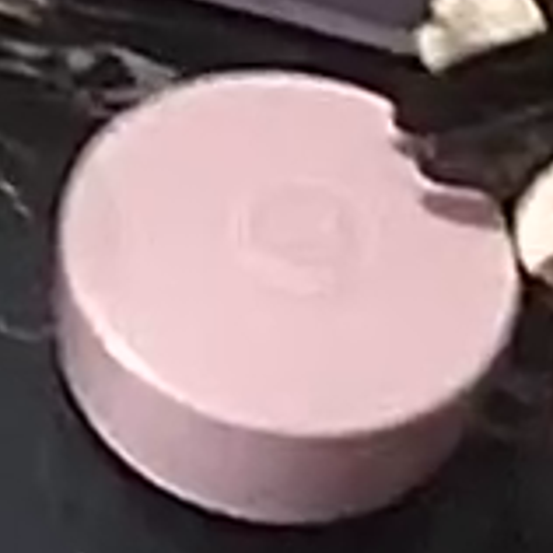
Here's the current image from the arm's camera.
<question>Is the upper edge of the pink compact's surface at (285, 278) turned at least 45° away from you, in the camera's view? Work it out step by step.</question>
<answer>Normal (right, down, forward): (0.12, -0.59, -0.80)
Result: no</answer>
